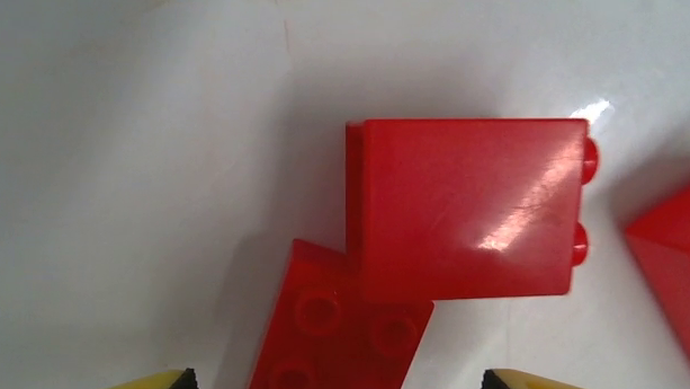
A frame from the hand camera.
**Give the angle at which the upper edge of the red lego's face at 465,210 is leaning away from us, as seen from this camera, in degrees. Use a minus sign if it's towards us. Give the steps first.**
Normal (right, down, forward): (0.08, 0.14, -0.99)
Result: -11

